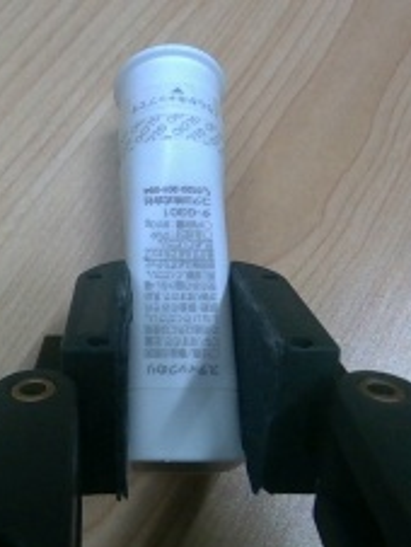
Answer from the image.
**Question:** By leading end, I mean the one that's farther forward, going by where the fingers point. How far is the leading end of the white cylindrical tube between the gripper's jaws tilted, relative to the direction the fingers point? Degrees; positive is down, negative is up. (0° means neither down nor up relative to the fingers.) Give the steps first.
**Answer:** Ends: upper (166, 45); lower (185, 469)
Axis, lower to upper (right, down, forward): x=-0.06, y=-0.96, z=0.27
Fingers: x=-0.14, y=-0.27, z=0.95
Result: -59

